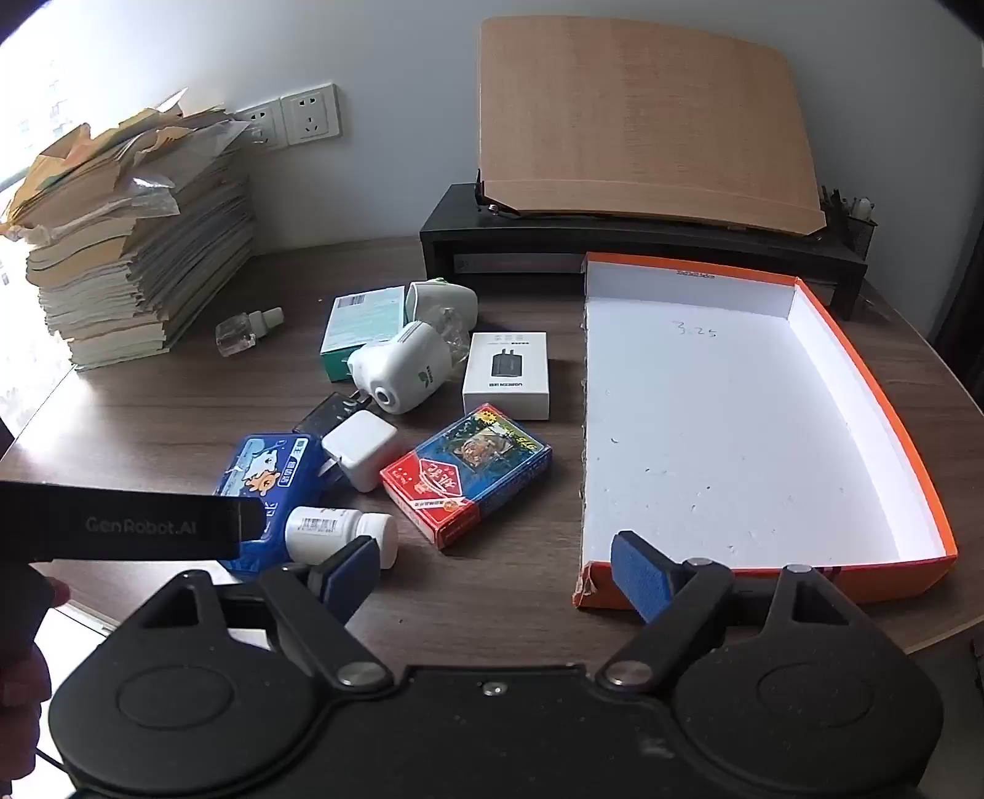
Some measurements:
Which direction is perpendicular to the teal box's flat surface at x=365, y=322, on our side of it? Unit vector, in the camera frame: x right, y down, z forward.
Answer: (-0.06, -0.76, -0.65)
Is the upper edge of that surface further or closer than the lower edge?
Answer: Further.
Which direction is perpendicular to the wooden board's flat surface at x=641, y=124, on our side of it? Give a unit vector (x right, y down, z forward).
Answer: (-0.10, 0.11, -0.99)
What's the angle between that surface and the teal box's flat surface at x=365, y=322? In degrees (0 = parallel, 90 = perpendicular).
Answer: 56 deg.
